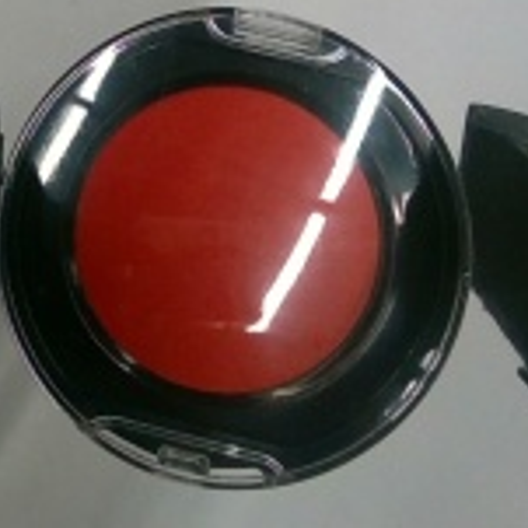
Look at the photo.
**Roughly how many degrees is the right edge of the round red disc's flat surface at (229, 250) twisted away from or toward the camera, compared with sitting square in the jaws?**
0°.

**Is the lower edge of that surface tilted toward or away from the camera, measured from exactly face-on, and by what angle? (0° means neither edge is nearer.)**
Toward by 5°.

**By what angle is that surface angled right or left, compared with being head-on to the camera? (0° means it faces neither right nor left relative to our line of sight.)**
Right by 5°.

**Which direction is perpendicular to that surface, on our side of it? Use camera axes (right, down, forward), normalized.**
x=0.13, y=-0.07, z=-0.99

